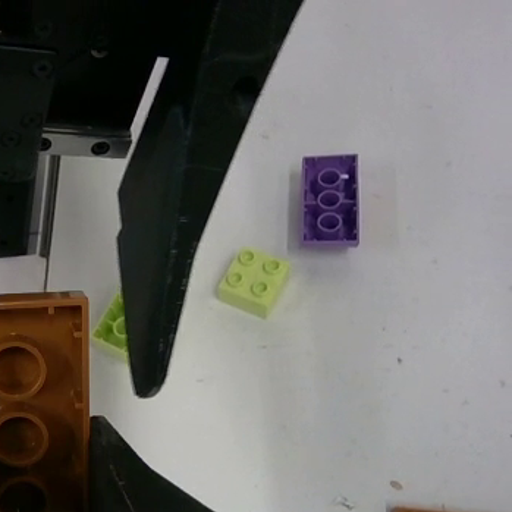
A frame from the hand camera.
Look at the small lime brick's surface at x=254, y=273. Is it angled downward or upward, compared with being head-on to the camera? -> Up.
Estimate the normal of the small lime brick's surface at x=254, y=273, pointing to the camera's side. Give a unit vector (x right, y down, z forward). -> x=0.02, y=-0.52, z=-0.86
